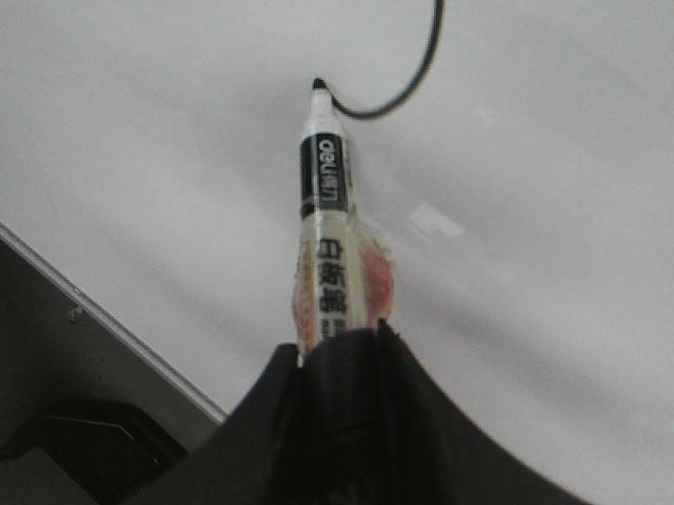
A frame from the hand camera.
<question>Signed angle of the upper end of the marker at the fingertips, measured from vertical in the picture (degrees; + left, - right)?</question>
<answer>2</answer>
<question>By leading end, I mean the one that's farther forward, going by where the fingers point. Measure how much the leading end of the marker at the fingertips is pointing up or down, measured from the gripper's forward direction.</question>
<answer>37° up</answer>
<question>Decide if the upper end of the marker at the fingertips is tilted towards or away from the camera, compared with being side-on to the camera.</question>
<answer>Away</answer>
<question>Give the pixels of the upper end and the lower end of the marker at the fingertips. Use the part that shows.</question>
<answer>322,79 and 332,354</answer>
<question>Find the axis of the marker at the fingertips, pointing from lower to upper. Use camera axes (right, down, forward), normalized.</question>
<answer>(-0.04, -0.86, 0.51)</answer>
